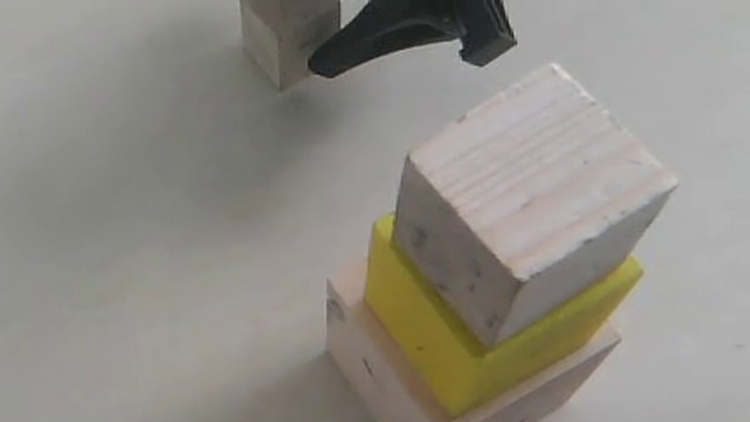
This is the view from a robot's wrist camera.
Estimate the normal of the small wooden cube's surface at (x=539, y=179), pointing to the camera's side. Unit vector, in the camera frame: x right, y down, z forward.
x=0.04, y=-0.51, z=-0.86

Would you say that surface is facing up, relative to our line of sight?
Yep

